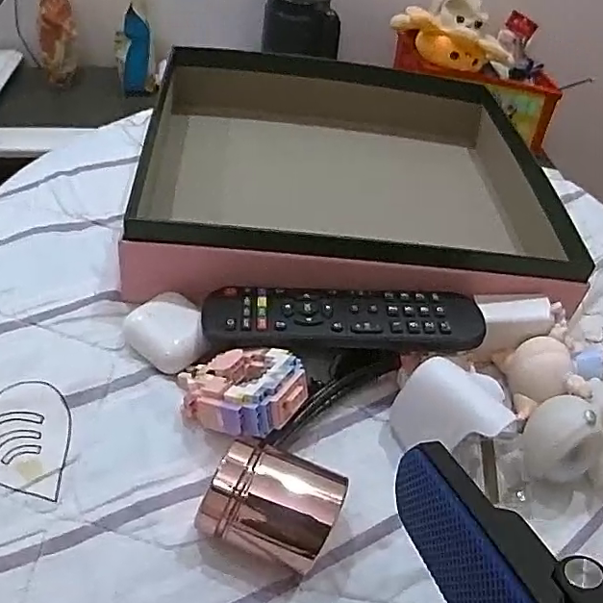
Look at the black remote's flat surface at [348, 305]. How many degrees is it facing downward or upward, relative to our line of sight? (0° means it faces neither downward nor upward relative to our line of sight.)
Up by 51°.
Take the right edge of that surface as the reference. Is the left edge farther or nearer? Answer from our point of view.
Nearer.
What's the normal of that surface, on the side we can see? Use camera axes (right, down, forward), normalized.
(0.07, -0.78, -0.63)
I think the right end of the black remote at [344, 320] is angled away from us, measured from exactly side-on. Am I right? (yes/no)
Yes.
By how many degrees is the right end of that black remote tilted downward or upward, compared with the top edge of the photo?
Down by 2°.
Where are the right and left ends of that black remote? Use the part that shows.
[485, 323] and [203, 315]
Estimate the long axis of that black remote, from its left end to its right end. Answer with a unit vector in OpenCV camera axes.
(1.00, 0.03, 0.08)
